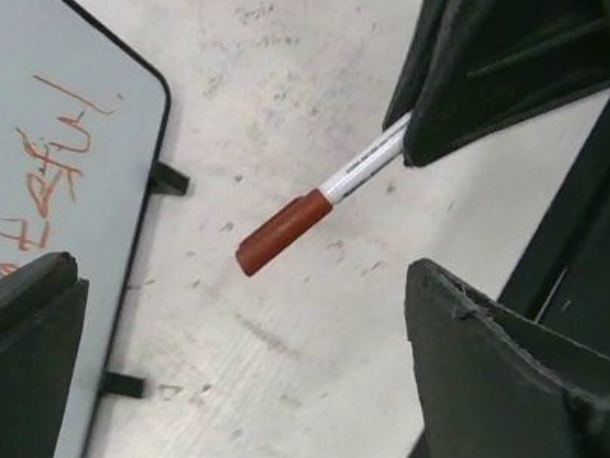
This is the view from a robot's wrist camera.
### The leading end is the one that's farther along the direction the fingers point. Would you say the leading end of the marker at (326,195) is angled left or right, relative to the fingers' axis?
Right

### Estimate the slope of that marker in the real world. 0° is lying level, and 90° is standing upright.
10°

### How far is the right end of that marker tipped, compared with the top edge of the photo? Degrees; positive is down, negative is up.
-37

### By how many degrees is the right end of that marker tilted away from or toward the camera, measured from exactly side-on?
4° away from the camera

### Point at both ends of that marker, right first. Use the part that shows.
(418,124) and (237,263)

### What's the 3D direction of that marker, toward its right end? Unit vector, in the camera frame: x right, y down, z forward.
x=0.79, y=-0.61, z=0.01

